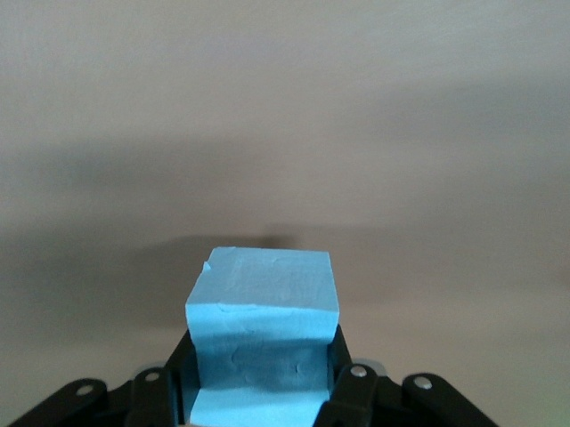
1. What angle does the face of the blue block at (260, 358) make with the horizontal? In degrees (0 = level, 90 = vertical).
4 degrees.
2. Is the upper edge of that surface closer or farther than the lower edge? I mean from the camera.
Closer.
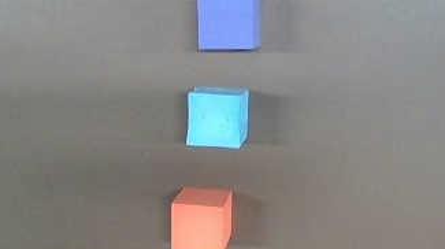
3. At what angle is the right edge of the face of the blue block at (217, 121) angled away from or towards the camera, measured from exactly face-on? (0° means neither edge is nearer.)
Towards the camera by 17 degrees.
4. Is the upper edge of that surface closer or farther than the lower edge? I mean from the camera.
Closer.
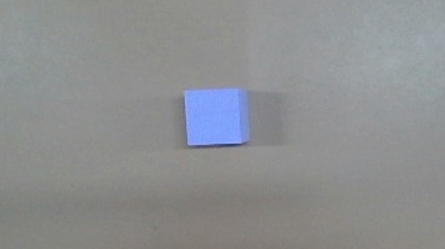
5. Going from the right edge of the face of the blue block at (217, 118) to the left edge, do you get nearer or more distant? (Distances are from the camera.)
More distant.
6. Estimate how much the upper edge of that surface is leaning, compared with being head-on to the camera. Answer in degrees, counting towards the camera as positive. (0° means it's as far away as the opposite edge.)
2
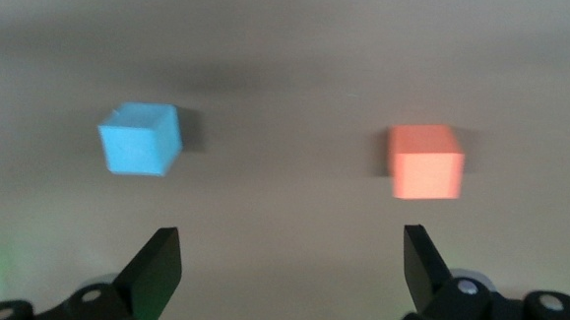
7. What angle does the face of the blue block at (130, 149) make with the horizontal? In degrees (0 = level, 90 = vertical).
4 degrees.
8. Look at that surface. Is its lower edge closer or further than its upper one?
Further.
